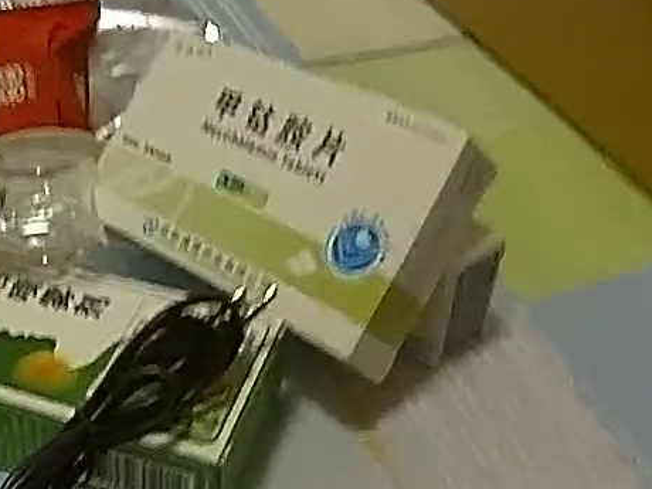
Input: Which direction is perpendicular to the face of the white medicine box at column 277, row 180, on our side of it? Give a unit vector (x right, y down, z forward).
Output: (-0.42, -0.36, -0.83)
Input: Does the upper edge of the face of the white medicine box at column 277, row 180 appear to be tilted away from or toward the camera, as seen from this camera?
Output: Away
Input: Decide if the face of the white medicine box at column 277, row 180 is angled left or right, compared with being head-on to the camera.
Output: Left
